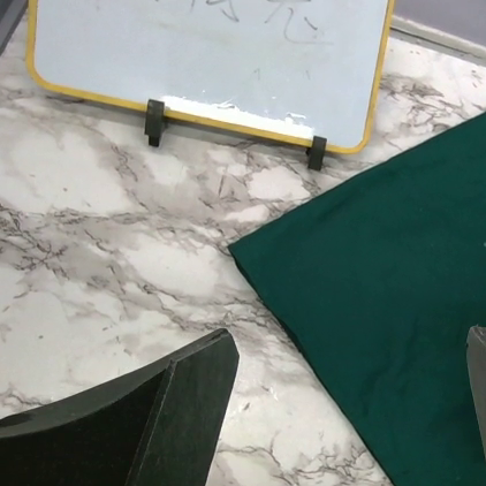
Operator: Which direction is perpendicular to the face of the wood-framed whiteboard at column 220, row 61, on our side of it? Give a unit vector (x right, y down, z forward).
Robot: [-0.07, 0.09, -0.99]
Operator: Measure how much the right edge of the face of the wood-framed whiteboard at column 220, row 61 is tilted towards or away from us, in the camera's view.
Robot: towards us by 6 degrees
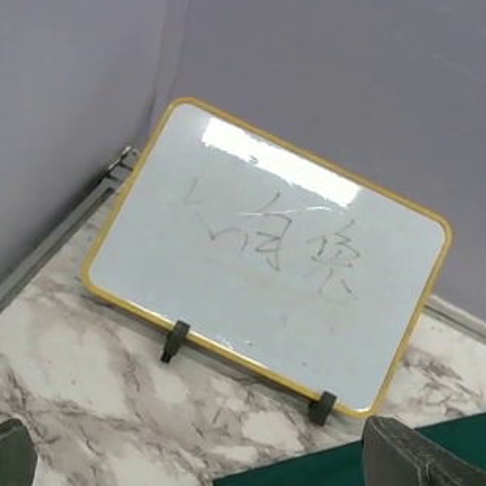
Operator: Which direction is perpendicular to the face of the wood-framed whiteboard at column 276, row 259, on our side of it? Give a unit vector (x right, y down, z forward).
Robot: [0.10, -0.31, -0.95]
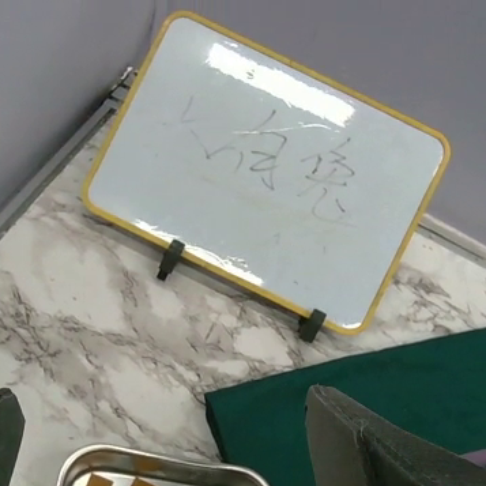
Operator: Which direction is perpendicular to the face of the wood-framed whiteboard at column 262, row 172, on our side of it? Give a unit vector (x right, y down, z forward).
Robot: [0.10, -0.17, -0.98]
